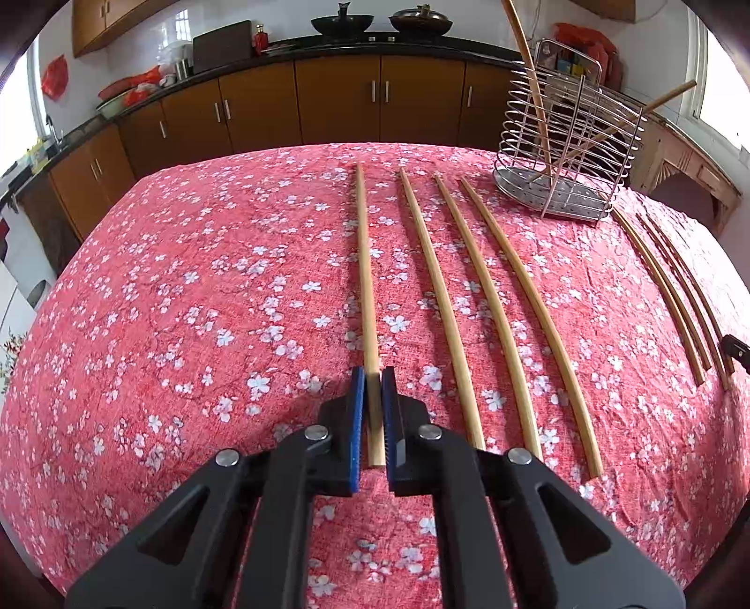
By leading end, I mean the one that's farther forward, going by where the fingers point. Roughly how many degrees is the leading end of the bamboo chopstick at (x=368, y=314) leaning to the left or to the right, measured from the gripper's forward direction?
Left by 4°.

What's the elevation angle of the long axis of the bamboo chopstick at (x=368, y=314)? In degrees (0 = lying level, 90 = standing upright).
1°.

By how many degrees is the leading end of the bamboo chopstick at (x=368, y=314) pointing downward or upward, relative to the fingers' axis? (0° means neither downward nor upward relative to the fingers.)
Up by 35°.

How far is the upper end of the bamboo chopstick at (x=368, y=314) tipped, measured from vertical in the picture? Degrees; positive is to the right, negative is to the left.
-4

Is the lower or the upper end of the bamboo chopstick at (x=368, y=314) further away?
Upper.

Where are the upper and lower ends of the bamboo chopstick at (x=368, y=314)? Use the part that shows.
(x=358, y=163) and (x=379, y=466)

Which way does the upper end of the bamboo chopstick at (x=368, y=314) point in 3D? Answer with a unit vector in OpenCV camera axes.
[-0.07, -0.77, 0.64]

